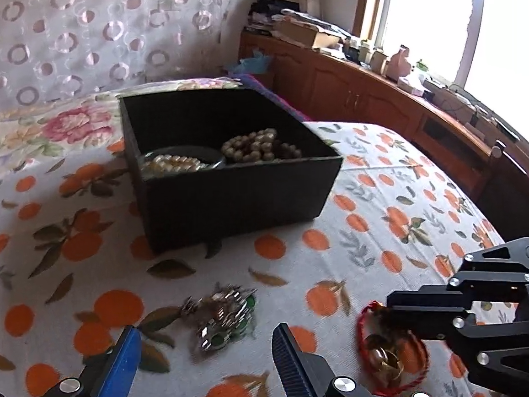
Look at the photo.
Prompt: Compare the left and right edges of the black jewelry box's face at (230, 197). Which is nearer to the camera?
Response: Left

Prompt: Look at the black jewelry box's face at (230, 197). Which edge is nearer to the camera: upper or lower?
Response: Upper

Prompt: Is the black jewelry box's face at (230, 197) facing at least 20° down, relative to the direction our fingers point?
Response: Yep

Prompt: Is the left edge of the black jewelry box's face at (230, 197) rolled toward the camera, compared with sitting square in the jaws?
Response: Yep

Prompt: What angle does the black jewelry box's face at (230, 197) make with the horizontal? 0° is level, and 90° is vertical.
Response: 89°

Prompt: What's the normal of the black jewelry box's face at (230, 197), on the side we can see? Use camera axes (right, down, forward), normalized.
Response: (0.45, 0.65, -0.61)

